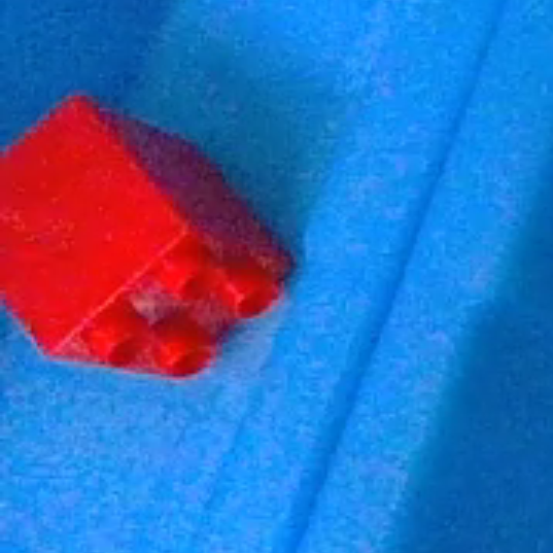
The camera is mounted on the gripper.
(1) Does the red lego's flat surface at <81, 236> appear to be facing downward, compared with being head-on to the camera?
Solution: no
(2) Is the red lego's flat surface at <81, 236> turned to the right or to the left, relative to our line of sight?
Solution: left
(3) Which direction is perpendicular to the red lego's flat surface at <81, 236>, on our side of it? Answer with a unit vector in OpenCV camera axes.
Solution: (-0.47, -0.21, -0.85)
